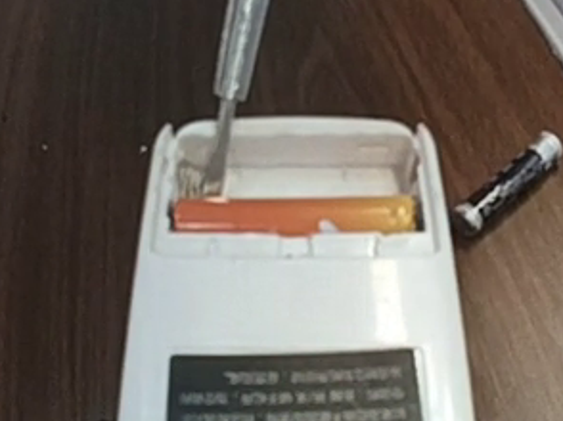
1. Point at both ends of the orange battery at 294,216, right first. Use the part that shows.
416,215 and 173,215
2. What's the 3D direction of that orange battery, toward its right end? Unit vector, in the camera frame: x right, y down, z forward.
(1.00, 0.00, 0.01)
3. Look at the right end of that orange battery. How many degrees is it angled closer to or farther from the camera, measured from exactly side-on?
farther by 2 deg
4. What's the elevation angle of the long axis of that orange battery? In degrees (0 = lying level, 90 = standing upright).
11 deg
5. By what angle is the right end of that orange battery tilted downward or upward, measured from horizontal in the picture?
0 deg
